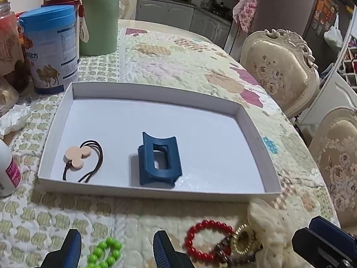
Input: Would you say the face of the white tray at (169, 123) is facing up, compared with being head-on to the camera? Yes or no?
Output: Yes.
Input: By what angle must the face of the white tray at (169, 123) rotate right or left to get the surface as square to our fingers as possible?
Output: Turn it left by 2°.
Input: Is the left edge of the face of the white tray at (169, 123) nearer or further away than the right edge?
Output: Nearer.
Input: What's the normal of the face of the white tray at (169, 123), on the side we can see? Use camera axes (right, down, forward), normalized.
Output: [0.28, -0.70, -0.65]
